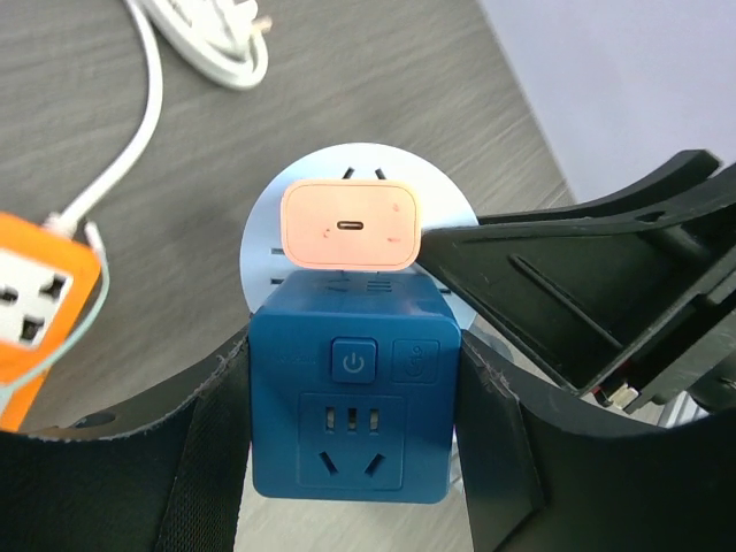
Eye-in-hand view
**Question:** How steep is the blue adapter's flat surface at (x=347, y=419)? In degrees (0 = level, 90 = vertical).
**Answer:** 37 degrees

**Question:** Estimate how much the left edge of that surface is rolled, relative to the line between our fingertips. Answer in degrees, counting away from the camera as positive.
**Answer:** 1

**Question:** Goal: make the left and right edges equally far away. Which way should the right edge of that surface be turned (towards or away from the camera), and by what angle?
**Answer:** Turn it away from the camera by 3 degrees

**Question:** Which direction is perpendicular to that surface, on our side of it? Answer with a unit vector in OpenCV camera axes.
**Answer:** x=-0.01, y=0.03, z=-1.00

